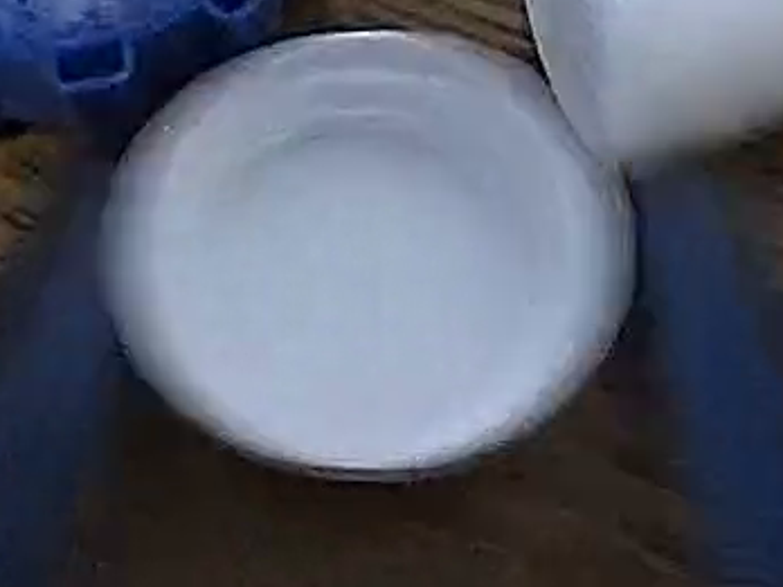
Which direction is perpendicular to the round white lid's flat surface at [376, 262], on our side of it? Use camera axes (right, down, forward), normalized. x=-0.02, y=-0.26, z=-0.96
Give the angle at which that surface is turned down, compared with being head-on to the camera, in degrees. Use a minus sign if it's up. -17
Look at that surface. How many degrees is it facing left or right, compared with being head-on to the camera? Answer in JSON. {"direction": "left", "degrees": 2}
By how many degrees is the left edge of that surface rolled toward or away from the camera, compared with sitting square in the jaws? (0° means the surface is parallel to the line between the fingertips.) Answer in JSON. {"direction": "away", "degrees": 1}
